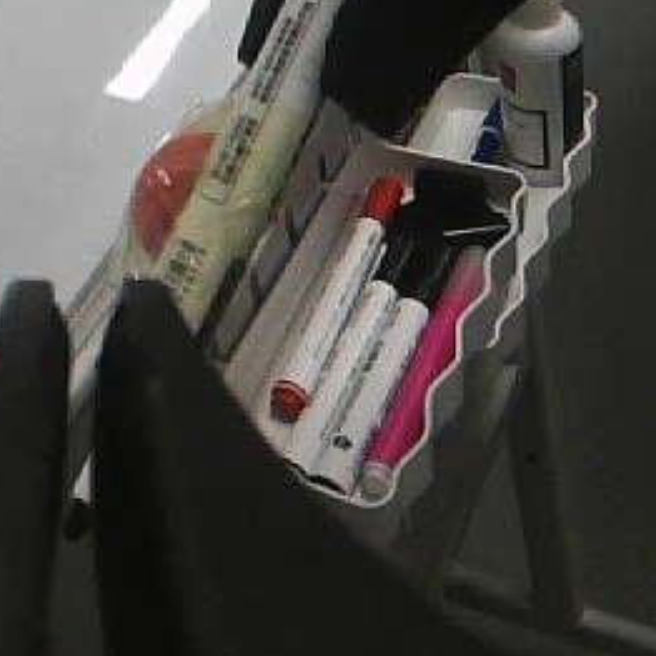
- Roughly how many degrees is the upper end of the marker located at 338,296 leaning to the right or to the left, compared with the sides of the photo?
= 25° to the right
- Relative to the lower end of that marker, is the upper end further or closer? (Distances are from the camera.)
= further
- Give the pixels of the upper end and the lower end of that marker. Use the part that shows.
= 394,177 and 282,419
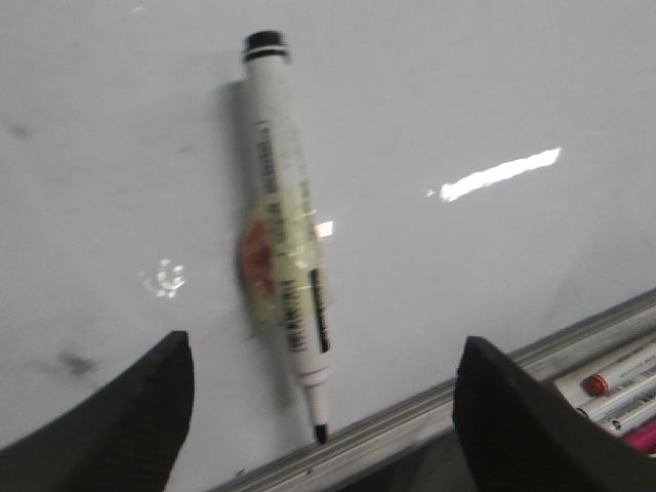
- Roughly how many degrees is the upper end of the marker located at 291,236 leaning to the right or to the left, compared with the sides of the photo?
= 9° to the left
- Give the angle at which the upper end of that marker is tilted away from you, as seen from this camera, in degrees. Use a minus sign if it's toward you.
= -3
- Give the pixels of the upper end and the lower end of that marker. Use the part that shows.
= 258,32 and 324,442
